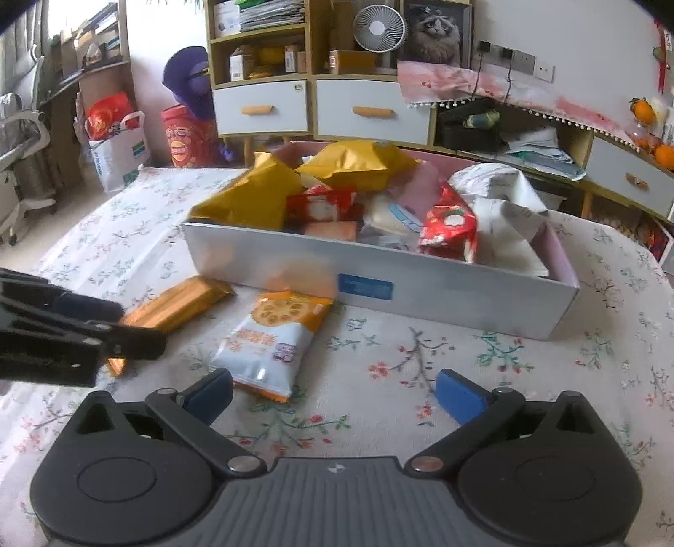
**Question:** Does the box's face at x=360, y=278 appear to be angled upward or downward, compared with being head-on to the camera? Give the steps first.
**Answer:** Normal (right, down, forward): (-0.27, 0.59, -0.76)
Result: down

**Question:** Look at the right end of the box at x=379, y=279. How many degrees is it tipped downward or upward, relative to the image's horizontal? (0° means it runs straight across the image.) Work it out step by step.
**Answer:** Ends: right x=574, y=320; left x=180, y=245
Result: 11 degrees down

